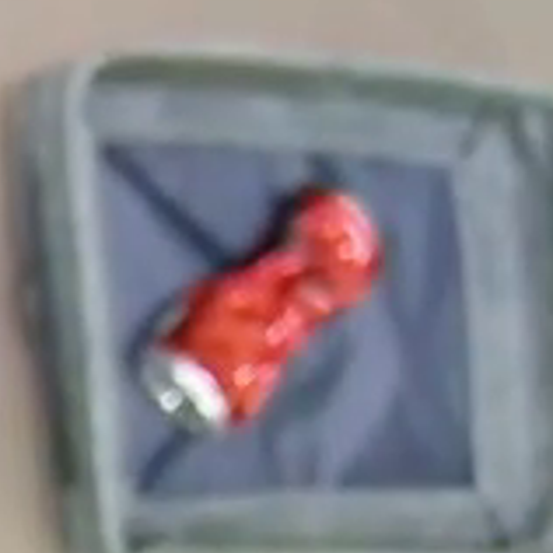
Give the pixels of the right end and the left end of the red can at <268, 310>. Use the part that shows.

<370, 214> and <163, 407>

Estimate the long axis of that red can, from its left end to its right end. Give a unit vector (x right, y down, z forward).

[0.68, -0.61, 0.40]

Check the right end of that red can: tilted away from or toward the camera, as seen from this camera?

away

